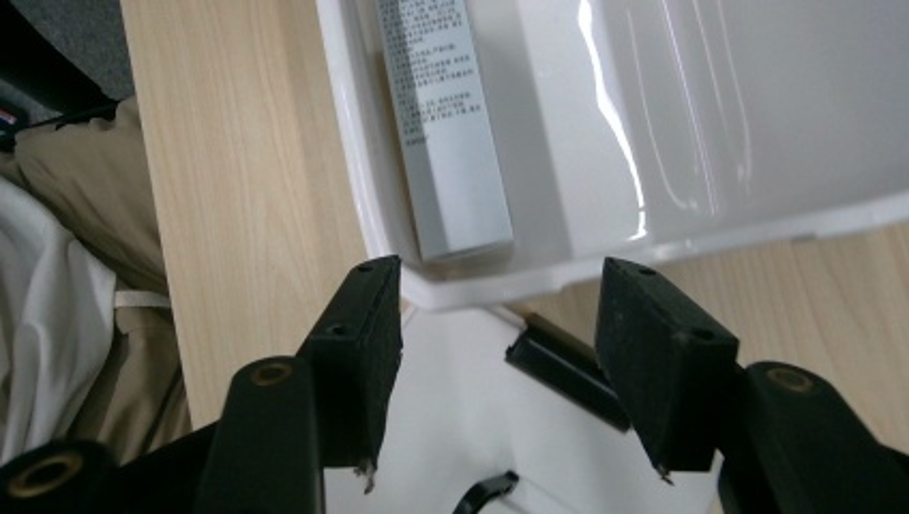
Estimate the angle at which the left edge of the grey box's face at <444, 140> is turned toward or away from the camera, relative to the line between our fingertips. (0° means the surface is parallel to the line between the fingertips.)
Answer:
5° away
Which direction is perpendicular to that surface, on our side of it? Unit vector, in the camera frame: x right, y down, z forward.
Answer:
x=-0.08, y=-0.06, z=-0.99
